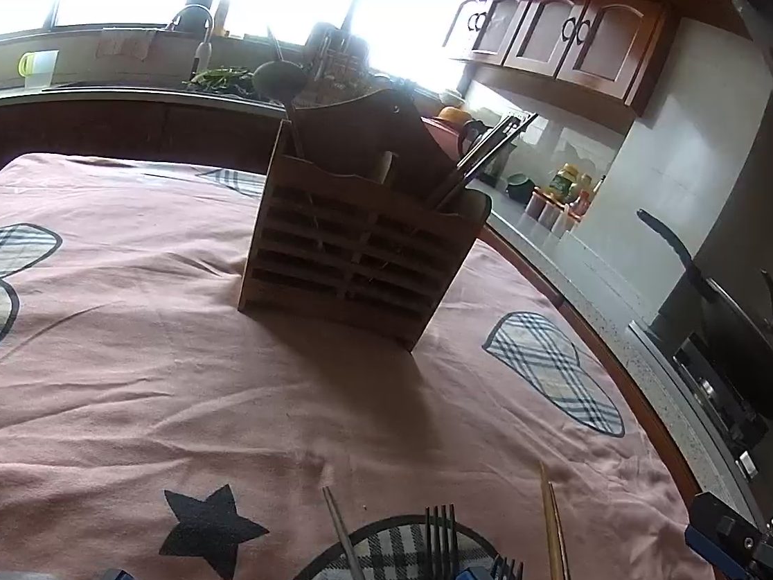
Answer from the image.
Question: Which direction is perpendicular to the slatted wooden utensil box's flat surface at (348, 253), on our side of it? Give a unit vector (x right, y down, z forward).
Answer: (0.18, 0.49, -0.85)

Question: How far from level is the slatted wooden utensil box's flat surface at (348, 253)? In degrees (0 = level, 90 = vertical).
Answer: 90 degrees

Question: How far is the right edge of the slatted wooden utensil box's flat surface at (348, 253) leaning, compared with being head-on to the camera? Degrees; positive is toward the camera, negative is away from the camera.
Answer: -8

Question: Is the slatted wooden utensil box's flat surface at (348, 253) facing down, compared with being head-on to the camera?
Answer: yes

